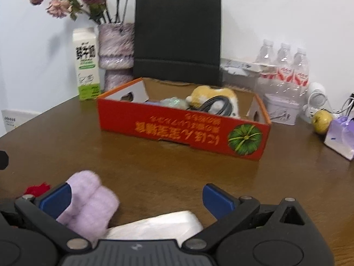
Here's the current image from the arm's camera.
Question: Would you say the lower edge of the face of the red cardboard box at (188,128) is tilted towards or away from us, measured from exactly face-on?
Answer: Away.

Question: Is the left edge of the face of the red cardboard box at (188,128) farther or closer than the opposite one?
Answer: Farther.

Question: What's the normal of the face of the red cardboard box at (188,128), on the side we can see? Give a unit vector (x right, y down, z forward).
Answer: x=-0.25, y=0.44, z=-0.86

